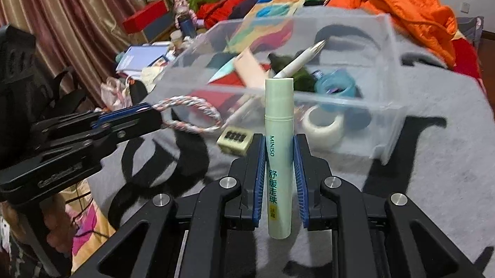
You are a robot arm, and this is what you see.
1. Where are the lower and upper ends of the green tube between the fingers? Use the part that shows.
280,239 and 278,76
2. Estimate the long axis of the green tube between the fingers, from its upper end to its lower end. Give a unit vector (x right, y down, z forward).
[0.03, 0.96, 0.29]
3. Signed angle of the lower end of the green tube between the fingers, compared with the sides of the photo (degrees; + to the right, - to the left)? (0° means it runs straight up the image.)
0
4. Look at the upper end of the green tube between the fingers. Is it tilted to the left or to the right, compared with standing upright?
To the right.
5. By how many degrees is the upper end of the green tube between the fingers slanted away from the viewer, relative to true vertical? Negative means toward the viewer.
32
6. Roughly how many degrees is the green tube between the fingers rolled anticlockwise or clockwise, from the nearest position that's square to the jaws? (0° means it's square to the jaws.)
Anticlockwise by 1°.
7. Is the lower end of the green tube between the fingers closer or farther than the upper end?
Farther.
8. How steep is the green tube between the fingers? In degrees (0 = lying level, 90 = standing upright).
54°.
